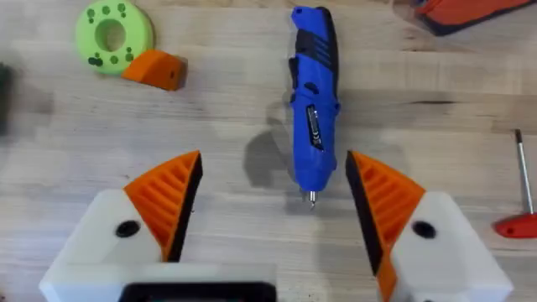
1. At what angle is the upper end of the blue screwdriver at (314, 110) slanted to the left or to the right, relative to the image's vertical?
0 deg
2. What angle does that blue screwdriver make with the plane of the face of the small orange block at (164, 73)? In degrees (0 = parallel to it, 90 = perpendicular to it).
14 deg
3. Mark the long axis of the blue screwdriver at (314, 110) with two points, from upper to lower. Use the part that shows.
(315, 5) and (313, 207)
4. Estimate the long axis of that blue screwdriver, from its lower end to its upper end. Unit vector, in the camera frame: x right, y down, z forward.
(0.00, -1.00, -0.06)
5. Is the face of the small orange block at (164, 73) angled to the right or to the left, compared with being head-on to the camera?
To the right
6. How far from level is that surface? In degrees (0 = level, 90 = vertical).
87 deg
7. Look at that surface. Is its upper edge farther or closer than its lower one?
Closer
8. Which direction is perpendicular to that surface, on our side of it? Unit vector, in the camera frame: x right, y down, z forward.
(0.96, 0.25, -0.10)
